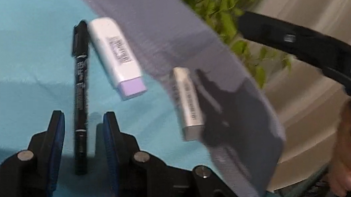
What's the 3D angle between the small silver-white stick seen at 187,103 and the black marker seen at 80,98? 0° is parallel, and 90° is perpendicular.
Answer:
5°
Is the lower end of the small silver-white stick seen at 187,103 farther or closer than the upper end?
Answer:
closer
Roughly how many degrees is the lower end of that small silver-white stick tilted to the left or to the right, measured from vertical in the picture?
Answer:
right by 13°
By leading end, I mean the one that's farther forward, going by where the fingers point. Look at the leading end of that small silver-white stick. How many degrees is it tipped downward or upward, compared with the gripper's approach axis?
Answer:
up by 44°
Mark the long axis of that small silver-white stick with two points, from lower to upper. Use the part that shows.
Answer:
194,140 and 178,66
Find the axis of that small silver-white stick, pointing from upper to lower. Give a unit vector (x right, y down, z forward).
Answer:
[0.22, 0.93, -0.31]
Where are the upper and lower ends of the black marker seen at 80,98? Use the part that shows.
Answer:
80,20 and 81,175
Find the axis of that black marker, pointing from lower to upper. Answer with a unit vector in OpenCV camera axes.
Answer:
[-0.24, -0.89, 0.39]
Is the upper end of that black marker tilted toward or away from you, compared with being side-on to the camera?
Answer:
away
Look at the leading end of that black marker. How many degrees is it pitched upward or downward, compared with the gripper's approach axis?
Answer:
up by 39°
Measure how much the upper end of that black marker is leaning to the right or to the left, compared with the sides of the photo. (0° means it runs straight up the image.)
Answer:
0°
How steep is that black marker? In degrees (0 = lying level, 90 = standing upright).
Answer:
0°
